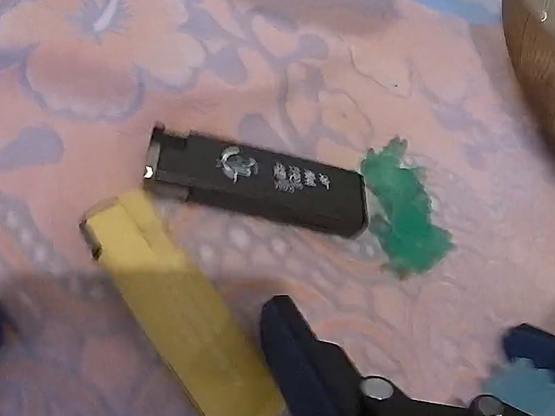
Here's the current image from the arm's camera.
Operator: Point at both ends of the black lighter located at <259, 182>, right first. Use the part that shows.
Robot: <369, 212> and <147, 152>
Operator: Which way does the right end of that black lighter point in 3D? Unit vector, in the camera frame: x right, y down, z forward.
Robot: (0.93, 0.24, 0.26)
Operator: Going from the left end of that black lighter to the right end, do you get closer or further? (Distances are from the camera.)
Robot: Further
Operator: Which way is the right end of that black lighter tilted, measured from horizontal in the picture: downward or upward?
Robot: Down
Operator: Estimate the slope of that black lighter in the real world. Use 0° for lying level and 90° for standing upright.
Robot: 1 deg
